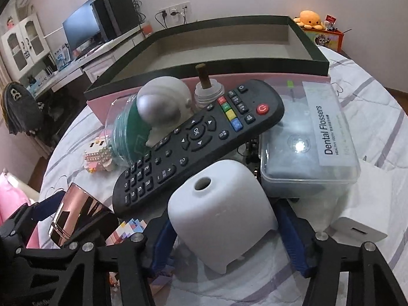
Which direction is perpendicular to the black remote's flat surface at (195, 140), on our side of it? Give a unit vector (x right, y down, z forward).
[-0.54, -0.48, -0.69]
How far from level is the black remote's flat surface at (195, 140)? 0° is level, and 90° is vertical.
19°.
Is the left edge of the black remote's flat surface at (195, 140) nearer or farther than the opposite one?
Farther.
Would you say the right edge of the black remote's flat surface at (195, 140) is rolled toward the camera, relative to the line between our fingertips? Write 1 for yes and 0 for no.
1
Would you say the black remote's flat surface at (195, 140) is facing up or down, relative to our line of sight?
Up.
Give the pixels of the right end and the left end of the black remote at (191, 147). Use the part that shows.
(276, 91) and (110, 207)
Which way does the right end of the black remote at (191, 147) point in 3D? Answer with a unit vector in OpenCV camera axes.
[0.81, -0.53, -0.26]
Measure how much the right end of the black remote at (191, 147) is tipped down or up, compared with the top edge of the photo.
Up by 35°.
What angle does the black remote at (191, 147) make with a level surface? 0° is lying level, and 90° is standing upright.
19°.
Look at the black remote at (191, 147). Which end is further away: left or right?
The left end.
